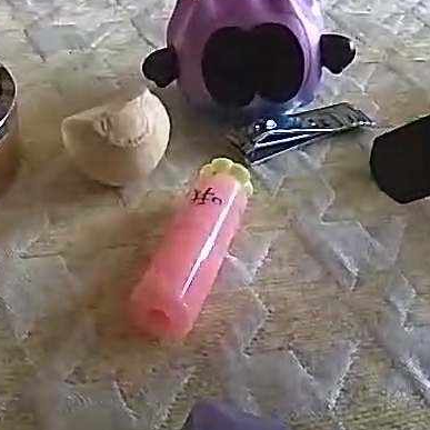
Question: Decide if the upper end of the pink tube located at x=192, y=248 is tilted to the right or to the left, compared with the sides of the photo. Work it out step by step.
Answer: Ends: upper x=232, y=159; lower x=152, y=337
Result: To the right.

